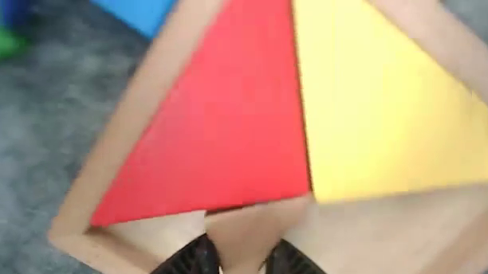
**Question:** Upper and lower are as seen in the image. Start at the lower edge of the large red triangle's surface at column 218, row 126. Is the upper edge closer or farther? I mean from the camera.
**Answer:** Closer

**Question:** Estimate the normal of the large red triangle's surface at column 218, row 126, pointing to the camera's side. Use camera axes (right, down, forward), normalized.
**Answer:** (-0.05, 0.23, -0.97)

